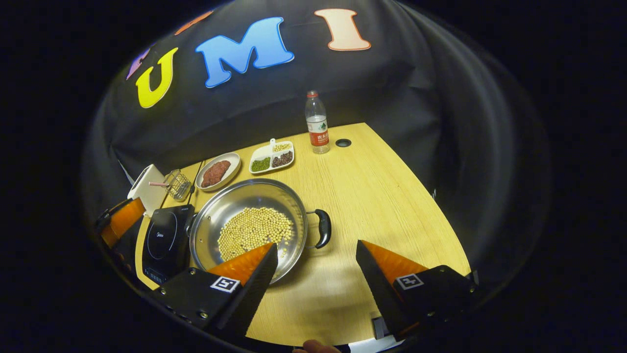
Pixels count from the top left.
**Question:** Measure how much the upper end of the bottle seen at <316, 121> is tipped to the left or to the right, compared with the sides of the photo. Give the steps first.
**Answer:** Ends: upper <311, 90>; lower <321, 153>
Result: 9 degrees to the left

